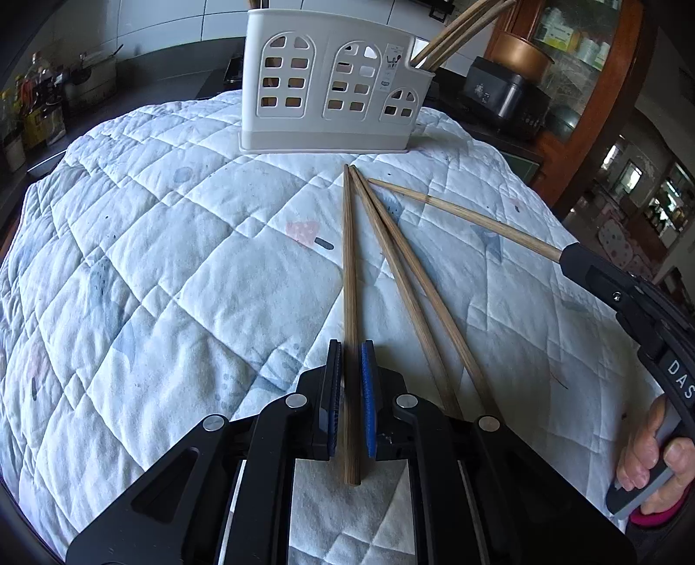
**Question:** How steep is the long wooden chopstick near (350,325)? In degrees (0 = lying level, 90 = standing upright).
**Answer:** 0 degrees

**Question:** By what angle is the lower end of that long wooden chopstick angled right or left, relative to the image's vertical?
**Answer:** right by 1 degree

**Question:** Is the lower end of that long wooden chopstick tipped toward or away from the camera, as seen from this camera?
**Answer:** toward

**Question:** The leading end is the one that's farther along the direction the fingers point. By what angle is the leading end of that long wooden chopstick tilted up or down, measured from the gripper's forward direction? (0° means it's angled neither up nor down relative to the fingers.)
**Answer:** up by 38 degrees

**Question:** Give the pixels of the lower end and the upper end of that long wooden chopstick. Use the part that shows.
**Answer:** (354,485) and (346,164)

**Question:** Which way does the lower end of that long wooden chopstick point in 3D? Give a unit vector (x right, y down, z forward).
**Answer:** x=0.02, y=0.80, z=-0.60

